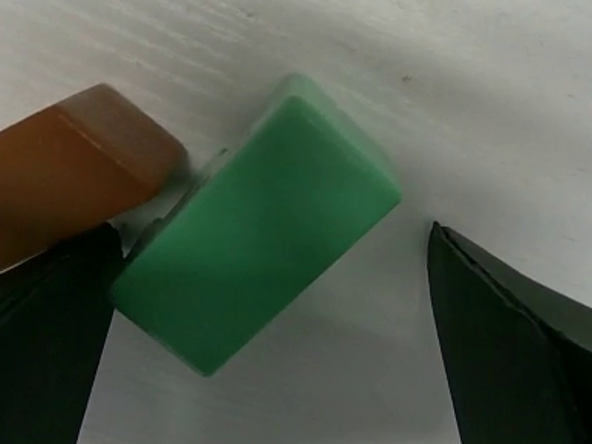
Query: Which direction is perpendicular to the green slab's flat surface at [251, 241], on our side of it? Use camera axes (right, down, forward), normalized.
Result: x=-0.01, y=0.36, z=-0.93
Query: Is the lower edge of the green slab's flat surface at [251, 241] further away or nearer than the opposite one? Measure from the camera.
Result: Further away
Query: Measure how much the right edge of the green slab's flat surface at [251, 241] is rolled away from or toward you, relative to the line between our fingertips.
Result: 0 degrees
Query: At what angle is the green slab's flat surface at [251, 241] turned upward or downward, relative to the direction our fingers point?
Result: Upward by 34 degrees
